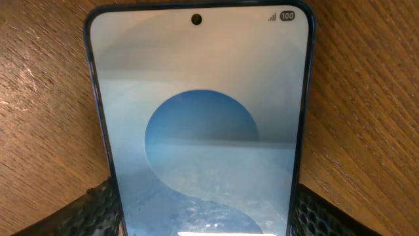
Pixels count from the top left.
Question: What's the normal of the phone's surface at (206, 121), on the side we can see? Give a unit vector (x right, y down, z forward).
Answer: [-0.04, 0.32, -0.95]

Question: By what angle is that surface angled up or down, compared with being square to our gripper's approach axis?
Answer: Up by 7°.

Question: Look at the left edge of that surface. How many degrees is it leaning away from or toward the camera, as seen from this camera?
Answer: Away from the camera by 3°.

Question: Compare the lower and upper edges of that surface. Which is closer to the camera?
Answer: The upper edge.

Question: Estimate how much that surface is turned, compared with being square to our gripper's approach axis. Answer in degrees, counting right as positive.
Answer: -2

